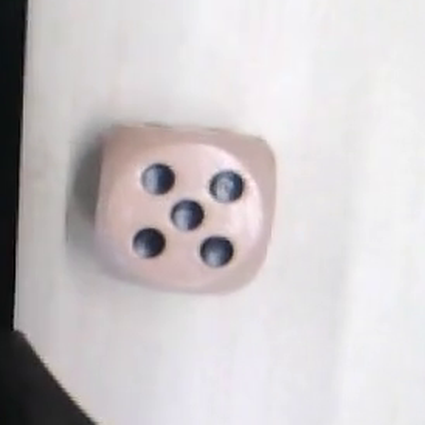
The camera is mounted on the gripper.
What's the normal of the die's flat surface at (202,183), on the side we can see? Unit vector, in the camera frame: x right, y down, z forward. x=0.15, y=0.11, z=-0.98
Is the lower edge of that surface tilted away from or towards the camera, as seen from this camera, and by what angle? 4° away
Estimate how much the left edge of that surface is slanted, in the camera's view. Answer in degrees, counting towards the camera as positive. 8
